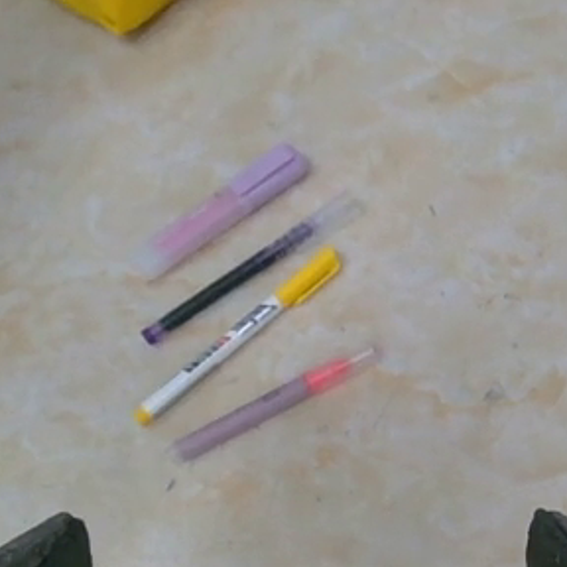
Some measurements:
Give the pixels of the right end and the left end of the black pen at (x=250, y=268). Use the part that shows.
(x=356, y=198) and (x=144, y=338)
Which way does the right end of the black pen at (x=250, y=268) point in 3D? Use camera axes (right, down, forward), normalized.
x=0.83, y=-0.55, z=0.11
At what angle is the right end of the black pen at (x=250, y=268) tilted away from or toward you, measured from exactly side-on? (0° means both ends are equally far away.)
5° away from me
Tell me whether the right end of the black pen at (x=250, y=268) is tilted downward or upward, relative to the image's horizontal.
upward
